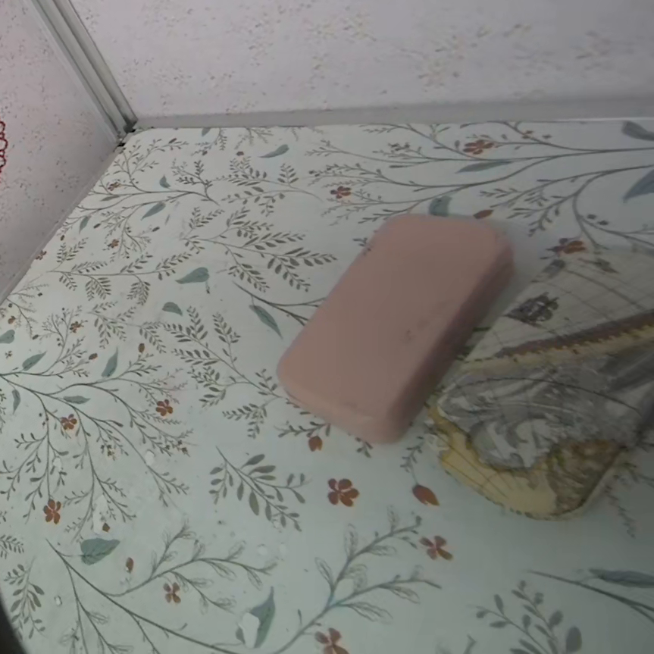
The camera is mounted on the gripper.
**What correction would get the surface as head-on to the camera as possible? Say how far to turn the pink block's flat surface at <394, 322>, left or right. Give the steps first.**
Normal (right, down, forward): (-0.24, -0.58, -0.78)
Result: Turn it 13 degrees right.

